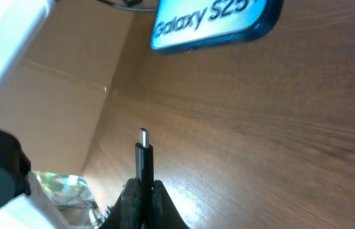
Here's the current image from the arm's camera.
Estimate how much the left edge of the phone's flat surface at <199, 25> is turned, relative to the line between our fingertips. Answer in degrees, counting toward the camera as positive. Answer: -54
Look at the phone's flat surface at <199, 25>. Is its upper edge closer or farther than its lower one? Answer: Farther
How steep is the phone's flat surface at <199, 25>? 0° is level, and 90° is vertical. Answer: 5 degrees
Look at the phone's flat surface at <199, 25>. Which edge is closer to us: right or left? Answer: The right edge
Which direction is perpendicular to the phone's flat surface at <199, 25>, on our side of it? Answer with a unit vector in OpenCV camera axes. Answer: x=-0.73, y=-0.18, z=-0.66
